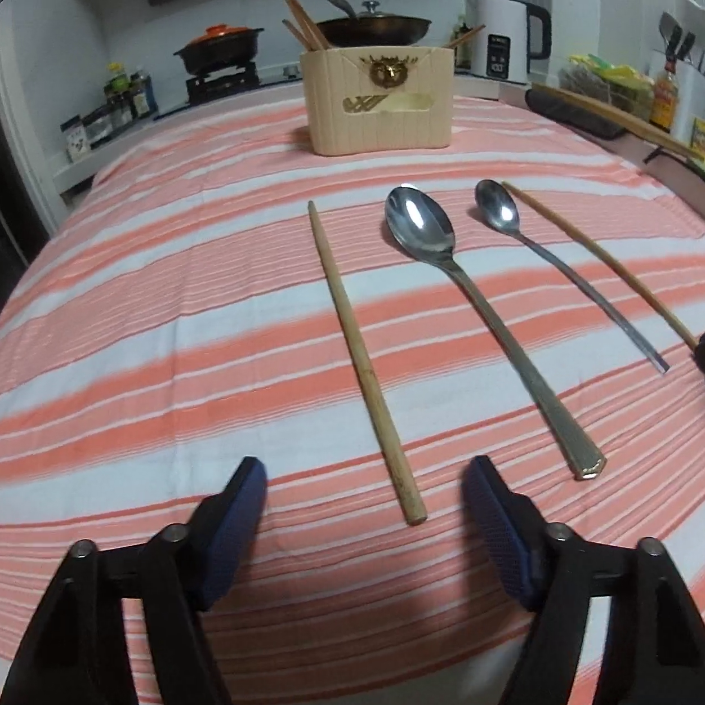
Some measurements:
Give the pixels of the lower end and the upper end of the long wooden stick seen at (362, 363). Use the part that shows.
(417, 524) and (307, 202)
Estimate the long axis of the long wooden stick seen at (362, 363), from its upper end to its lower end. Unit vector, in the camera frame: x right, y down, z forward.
x=0.24, y=0.73, z=-0.64
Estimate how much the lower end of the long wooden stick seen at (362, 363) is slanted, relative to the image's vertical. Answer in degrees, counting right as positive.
19
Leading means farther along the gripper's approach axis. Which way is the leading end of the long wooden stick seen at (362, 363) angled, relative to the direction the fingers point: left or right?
Left.
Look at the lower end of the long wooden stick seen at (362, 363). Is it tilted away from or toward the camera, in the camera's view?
Toward the camera.
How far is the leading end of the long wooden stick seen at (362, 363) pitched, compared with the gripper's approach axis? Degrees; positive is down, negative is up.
-37
